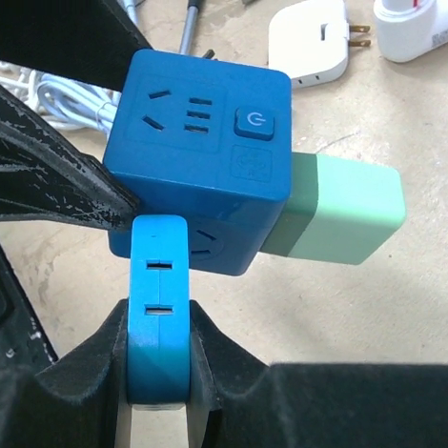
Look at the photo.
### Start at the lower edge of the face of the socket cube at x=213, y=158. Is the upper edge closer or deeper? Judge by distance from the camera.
deeper

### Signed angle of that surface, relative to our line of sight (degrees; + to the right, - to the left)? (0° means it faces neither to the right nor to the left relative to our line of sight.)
12

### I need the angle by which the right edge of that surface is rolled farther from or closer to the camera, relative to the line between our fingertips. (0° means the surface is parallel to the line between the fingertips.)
farther by 4°

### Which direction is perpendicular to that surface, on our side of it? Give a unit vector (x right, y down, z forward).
x=0.19, y=-0.49, z=-0.85

